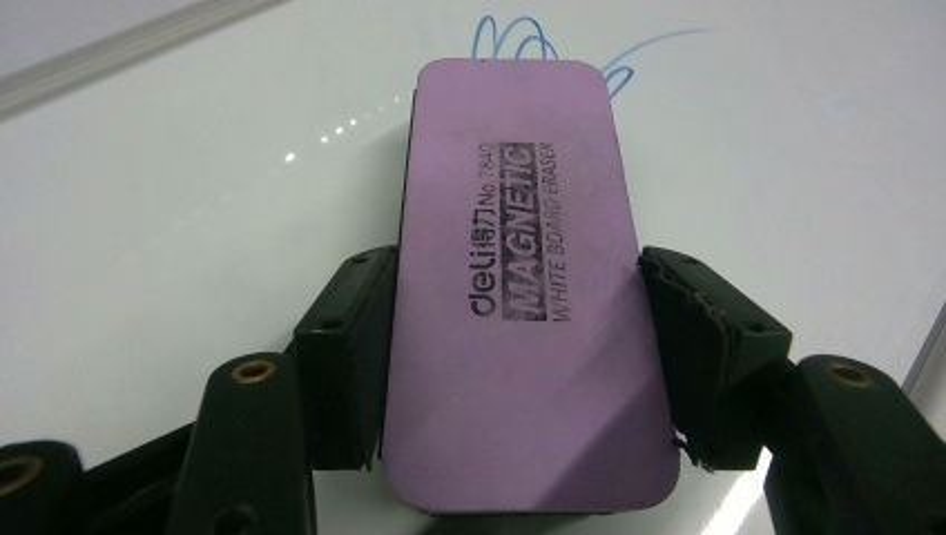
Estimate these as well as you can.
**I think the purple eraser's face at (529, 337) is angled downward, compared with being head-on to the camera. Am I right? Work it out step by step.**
Normal (right, down, forward): [0.04, -0.44, -0.90]
Result: No.

